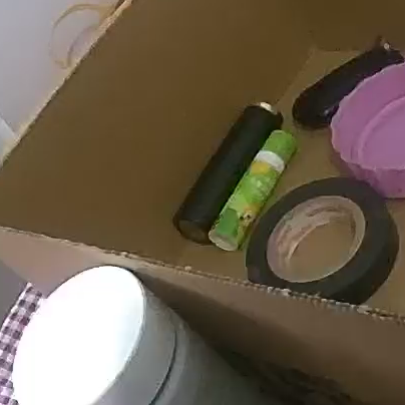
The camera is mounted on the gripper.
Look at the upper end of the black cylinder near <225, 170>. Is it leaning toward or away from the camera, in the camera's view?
away from the camera
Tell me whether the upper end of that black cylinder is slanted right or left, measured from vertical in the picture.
right
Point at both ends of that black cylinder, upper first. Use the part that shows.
<266, 104> and <185, 237>
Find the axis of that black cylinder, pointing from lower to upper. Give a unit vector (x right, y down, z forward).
[0.48, -0.80, 0.37]
